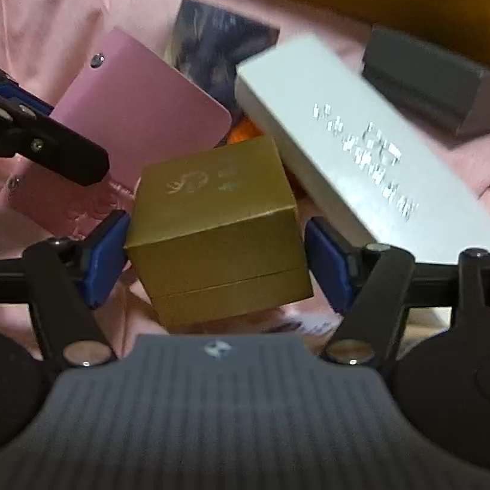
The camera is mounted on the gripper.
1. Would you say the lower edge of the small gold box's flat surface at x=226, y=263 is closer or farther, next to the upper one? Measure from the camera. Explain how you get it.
Normal (right, down, forward): (0.09, 0.54, -0.84)
Result: farther
